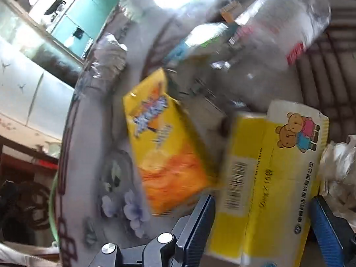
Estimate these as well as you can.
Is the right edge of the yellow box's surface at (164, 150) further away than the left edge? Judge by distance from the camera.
no
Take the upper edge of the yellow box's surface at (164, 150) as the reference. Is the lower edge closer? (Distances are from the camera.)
yes
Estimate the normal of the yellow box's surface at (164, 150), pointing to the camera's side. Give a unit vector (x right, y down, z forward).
(-0.51, -0.32, -0.80)
